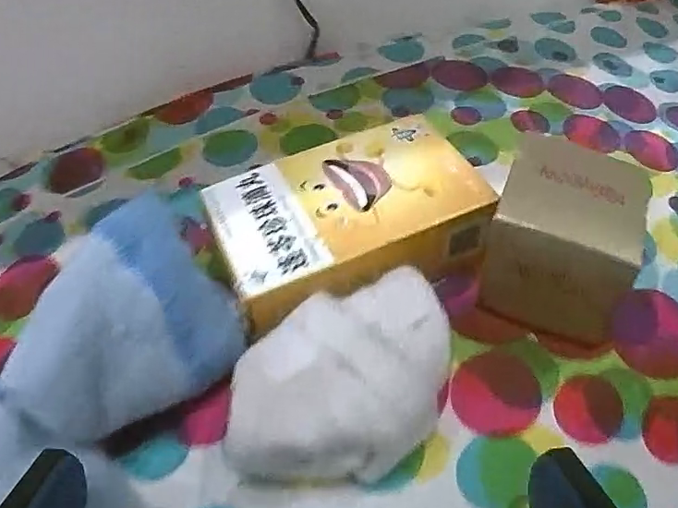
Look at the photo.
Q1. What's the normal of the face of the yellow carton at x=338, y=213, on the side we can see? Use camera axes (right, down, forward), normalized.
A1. x=-0.05, y=-0.64, z=-0.77

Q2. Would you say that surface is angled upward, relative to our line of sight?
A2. yes

